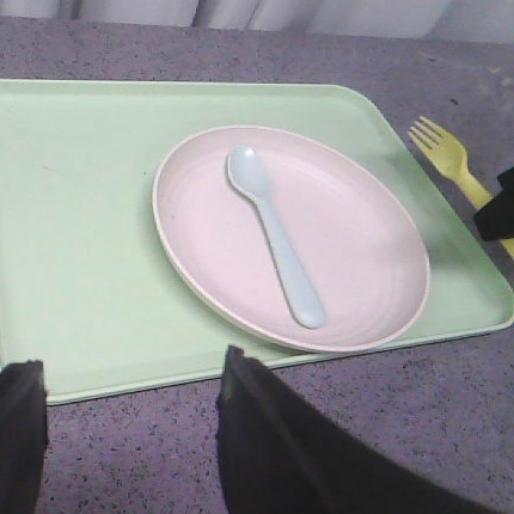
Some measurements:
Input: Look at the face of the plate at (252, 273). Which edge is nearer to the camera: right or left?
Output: left
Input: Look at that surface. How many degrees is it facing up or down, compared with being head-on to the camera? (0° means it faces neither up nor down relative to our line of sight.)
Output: 40 deg up
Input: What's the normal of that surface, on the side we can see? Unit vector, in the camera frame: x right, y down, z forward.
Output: x=0.36, y=-0.62, z=-0.70
